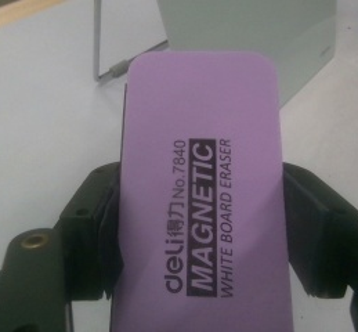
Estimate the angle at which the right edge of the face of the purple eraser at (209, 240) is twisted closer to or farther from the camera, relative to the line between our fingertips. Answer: farther from the camera by 1°
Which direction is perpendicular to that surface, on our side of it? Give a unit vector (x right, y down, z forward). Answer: x=0.05, y=-0.11, z=-0.99
